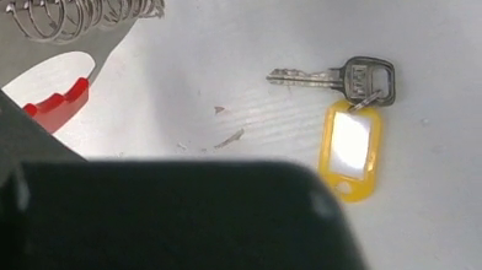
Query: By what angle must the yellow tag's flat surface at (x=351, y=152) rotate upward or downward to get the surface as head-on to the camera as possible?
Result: Turn it down by 1 degree.
